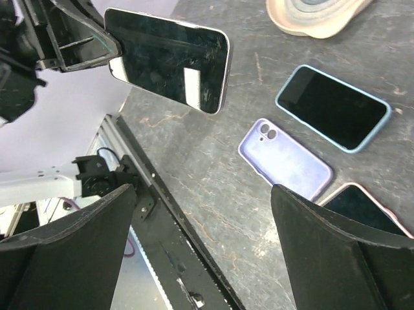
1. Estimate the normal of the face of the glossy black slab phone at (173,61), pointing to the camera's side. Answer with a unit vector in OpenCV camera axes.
[-0.53, 0.42, -0.73]
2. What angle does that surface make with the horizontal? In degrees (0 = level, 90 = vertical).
36 deg
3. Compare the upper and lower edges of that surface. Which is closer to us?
upper
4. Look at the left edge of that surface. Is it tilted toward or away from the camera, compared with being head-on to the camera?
away
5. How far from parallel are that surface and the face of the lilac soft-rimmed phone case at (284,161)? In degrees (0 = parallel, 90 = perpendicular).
37 deg
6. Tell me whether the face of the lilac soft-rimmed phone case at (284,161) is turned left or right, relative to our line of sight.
left
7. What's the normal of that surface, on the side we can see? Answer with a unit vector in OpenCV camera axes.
[-0.65, -0.20, -0.73]
